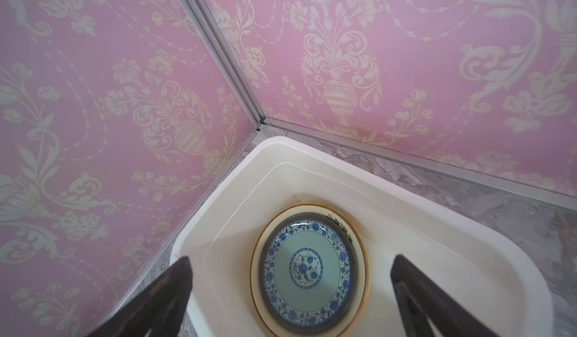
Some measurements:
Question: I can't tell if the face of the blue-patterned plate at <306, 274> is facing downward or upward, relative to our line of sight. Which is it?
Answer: up

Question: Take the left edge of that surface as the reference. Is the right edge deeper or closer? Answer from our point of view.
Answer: closer

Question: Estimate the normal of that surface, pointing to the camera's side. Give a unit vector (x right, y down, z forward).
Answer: [-0.31, -0.55, -0.77]

